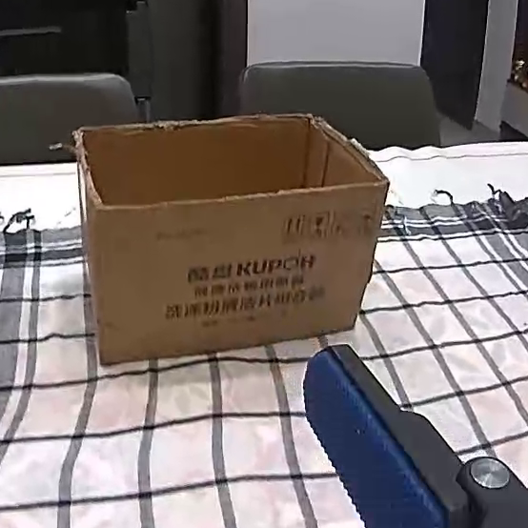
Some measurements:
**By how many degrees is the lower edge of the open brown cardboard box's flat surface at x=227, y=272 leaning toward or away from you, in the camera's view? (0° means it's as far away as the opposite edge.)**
38 deg away

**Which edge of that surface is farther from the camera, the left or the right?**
Right

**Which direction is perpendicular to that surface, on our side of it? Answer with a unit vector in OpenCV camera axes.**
[0.33, 0.58, -0.75]

